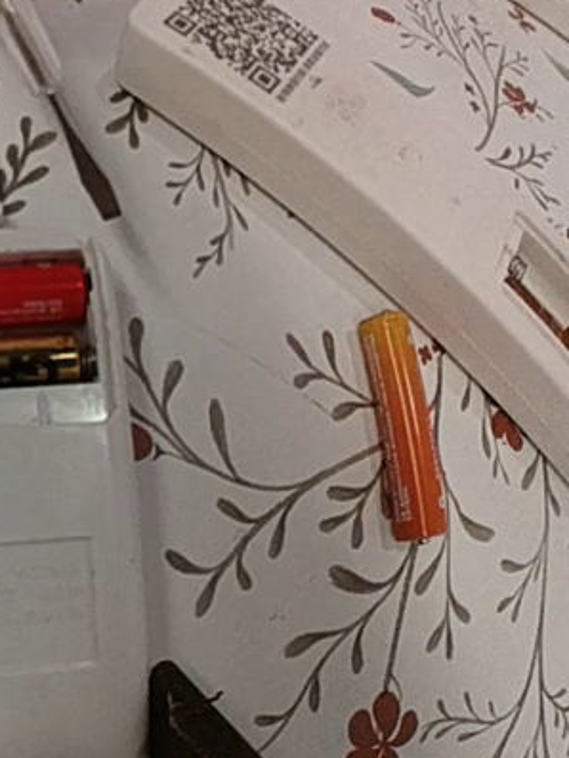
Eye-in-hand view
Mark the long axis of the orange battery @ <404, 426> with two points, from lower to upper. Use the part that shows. <419, 540> and <380, 313>
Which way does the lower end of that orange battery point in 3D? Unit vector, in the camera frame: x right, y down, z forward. [0.17, 0.96, -0.21]
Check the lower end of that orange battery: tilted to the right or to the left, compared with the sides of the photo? to the right
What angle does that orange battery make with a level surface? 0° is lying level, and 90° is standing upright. 0 deg
